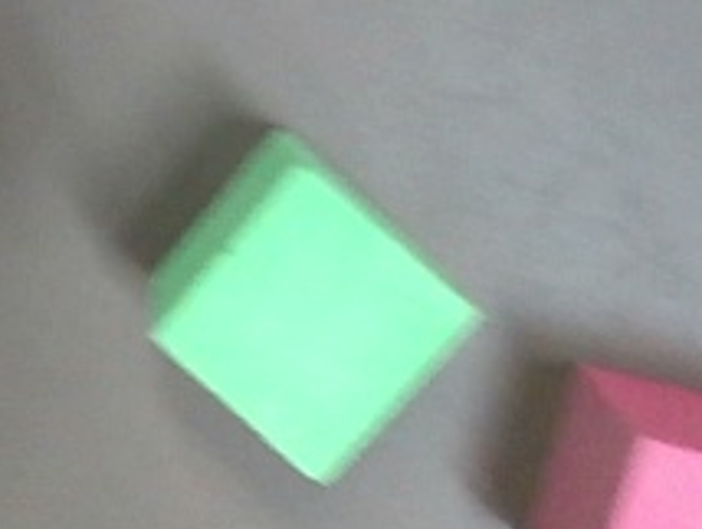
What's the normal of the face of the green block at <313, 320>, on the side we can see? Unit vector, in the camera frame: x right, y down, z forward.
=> x=0.14, y=0.23, z=-0.96
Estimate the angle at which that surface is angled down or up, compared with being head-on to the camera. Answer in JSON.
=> {"direction": "down", "degrees": 16}
